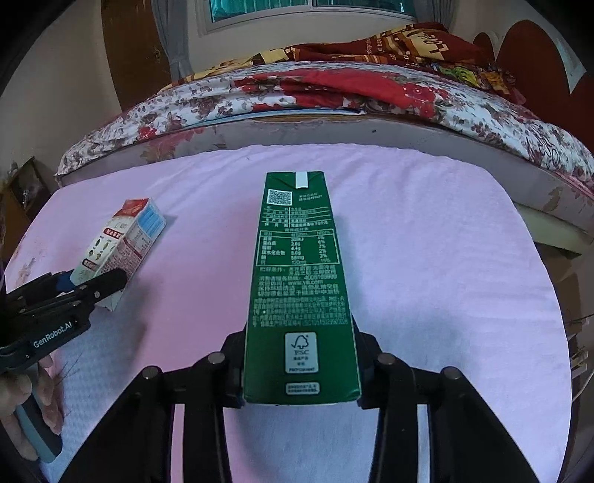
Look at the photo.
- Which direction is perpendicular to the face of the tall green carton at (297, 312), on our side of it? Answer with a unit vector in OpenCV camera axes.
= [-0.03, -0.67, -0.74]
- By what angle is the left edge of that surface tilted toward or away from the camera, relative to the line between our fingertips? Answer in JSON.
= {"direction": "away", "degrees": 2}
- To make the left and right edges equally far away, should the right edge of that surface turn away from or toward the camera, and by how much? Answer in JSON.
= {"turn": "away", "degrees": 2}
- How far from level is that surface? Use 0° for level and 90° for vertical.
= 4°.
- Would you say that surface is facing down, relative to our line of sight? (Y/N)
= N
